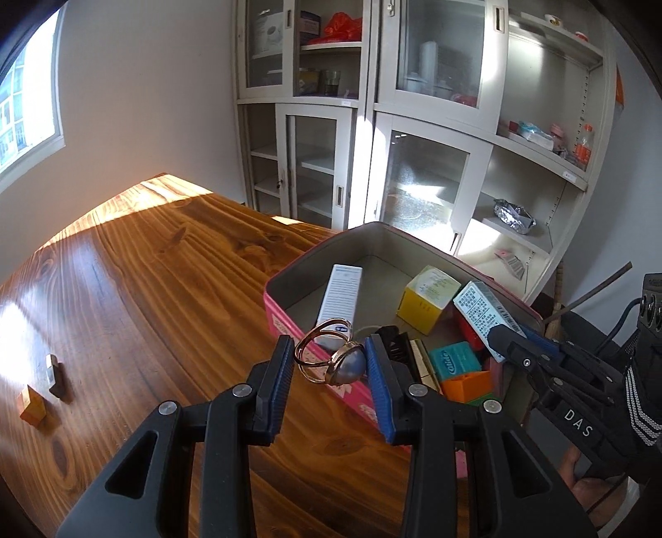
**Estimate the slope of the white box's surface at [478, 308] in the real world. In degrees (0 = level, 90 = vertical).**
73°

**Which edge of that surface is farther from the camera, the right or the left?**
left

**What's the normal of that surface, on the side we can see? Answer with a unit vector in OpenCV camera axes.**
[-0.86, -0.01, -0.51]

